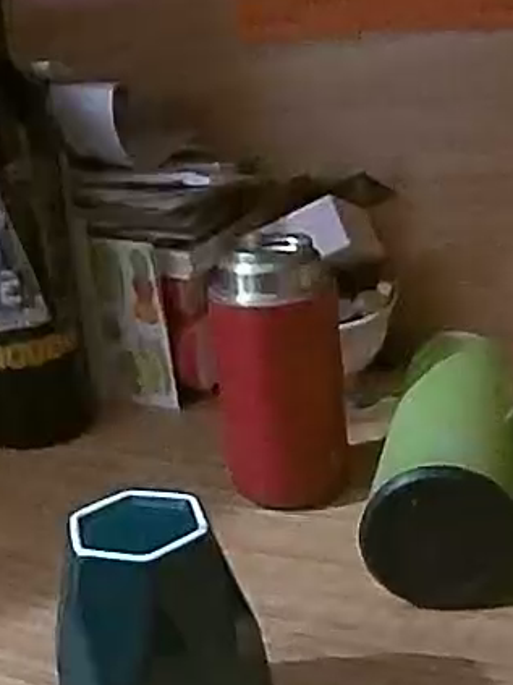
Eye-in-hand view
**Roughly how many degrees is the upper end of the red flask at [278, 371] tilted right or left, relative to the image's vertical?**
Left by 4 deg.

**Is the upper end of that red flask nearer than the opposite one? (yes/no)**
Yes.

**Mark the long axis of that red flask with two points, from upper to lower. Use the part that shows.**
[268, 232] and [288, 508]

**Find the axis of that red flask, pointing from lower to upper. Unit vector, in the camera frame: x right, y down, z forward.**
x=-0.08, y=-0.95, z=-0.30

